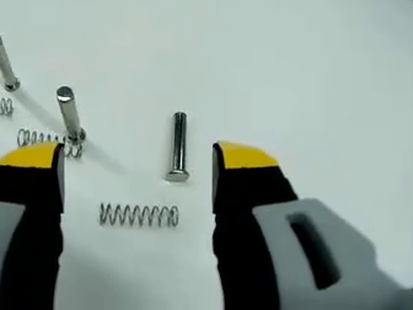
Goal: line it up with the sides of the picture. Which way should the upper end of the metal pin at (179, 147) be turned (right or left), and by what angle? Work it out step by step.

Ends: upper (180, 112); lower (177, 181)
Result: Turn it left by 3 deg.

